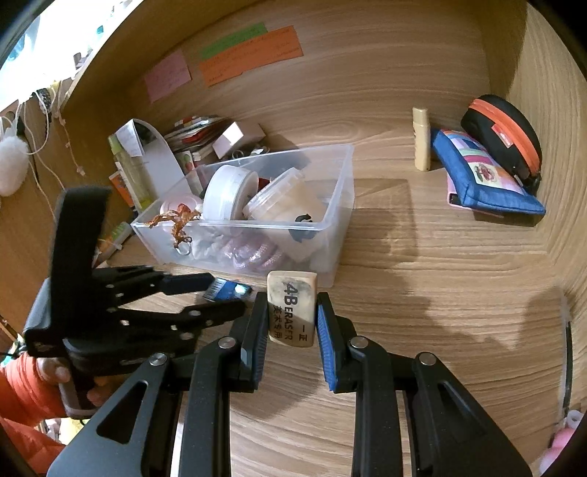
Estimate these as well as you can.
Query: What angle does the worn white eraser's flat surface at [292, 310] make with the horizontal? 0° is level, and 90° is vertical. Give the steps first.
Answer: Normal (right, down, forward): (-0.18, 0.05, -0.98)
Up: (-0.24, -0.76, -0.61)
Result: 53°
